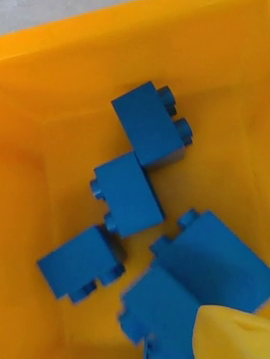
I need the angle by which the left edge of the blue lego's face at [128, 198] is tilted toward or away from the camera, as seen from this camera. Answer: Away by 11°
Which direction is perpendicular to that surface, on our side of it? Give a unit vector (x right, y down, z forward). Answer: [-0.17, -0.09, -0.98]
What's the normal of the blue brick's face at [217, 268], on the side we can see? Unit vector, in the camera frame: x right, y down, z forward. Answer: [-0.12, -0.10, -0.99]
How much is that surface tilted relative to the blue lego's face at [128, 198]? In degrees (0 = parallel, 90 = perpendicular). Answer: 3°
